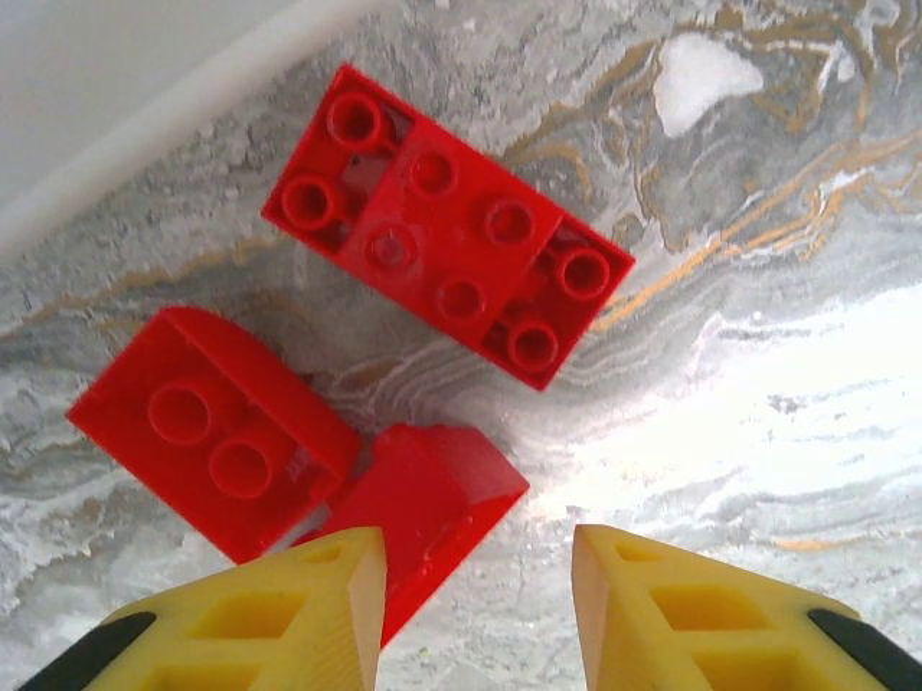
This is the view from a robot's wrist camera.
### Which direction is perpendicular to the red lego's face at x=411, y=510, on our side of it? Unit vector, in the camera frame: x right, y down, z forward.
[-0.27, 0.07, -0.96]

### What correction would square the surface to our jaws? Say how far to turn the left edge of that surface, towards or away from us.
Turn it towards us by 14°

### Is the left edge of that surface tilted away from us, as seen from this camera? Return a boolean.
True

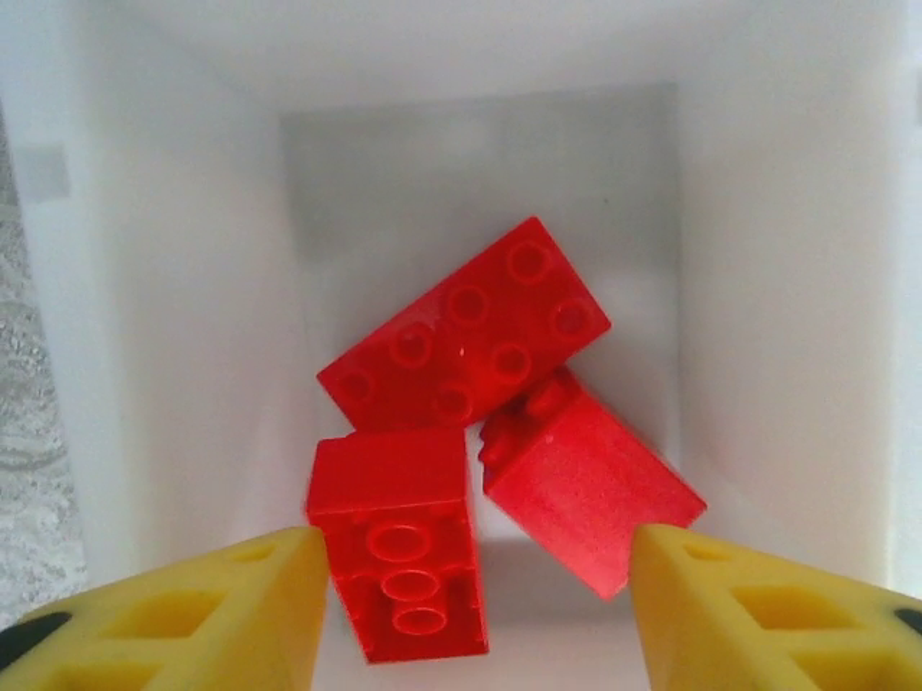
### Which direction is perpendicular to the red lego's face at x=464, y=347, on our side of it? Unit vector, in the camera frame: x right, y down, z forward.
[-0.05, 0.12, -0.99]

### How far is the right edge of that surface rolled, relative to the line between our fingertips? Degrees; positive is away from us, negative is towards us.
-1

